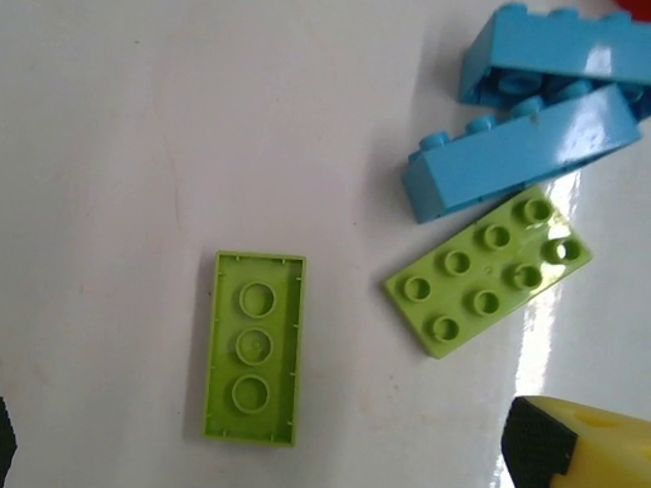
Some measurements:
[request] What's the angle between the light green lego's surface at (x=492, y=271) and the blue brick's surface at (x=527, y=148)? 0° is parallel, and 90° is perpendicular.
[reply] 2°
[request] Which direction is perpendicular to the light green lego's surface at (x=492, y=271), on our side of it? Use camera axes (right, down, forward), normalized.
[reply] [0.05, -0.13, -0.99]
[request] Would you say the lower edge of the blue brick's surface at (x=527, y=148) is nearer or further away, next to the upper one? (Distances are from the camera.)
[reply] nearer
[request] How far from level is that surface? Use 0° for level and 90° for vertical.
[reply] 2°
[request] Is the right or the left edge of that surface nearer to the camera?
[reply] left
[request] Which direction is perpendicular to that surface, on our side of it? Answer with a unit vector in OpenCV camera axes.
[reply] [0.07, -0.10, -0.99]
